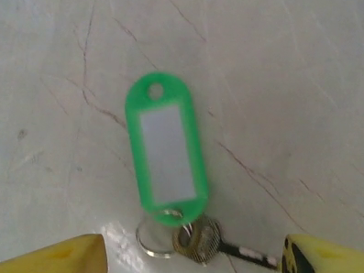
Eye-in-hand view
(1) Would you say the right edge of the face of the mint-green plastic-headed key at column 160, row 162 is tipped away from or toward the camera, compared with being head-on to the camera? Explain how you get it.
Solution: Normal (right, down, forward): x=-0.24, y=-0.03, z=-0.97
Result: Toward
